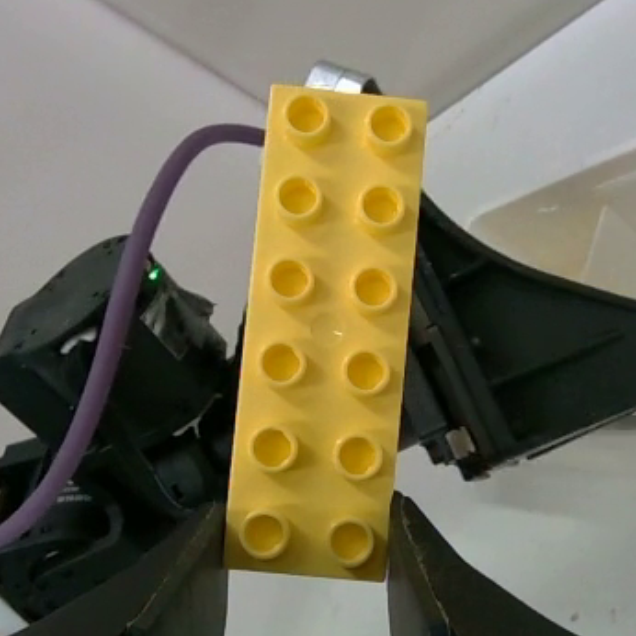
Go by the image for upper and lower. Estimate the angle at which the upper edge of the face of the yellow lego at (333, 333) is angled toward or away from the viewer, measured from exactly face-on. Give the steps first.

Normal (right, down, forward): [-0.06, -0.16, -0.98]
Result: Away from the viewer by 8°.

